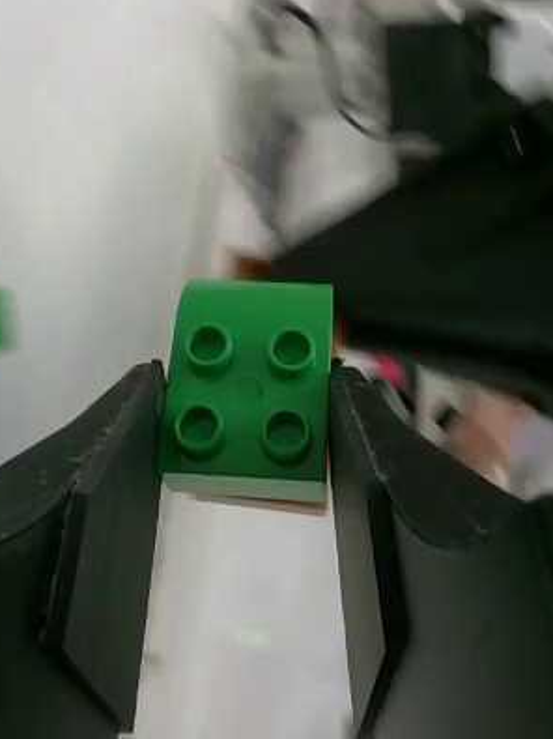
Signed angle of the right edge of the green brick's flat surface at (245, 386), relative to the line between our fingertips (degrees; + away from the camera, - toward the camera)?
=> 0
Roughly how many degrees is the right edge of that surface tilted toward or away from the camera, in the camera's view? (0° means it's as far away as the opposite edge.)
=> Toward the camera by 2°.
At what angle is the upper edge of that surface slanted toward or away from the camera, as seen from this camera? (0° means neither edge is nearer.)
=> Away from the camera by 16°.
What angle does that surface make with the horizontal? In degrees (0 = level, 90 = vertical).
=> 73°.
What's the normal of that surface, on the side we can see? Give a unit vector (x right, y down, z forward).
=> [0.00, -0.29, -0.96]
